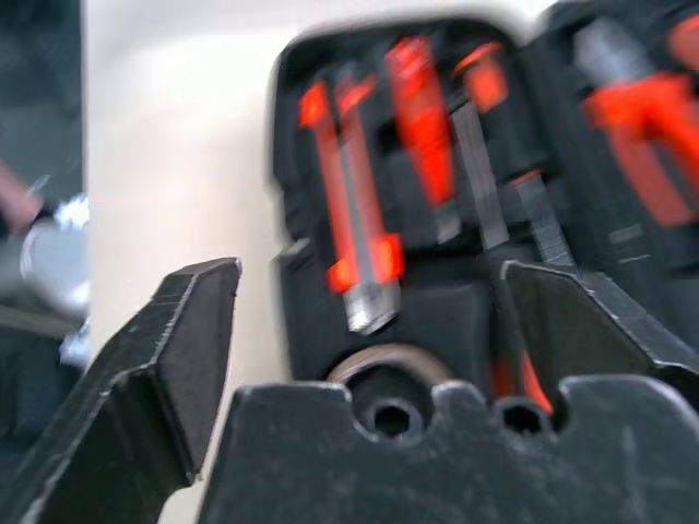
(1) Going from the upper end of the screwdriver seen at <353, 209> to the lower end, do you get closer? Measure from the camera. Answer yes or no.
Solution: yes
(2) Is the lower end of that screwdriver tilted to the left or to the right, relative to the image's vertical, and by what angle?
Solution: 12 deg right
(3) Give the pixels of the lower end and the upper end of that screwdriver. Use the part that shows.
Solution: <380, 331> and <325, 79>
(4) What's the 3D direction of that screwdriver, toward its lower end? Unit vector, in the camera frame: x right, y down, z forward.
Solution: (0.18, 0.89, -0.42)
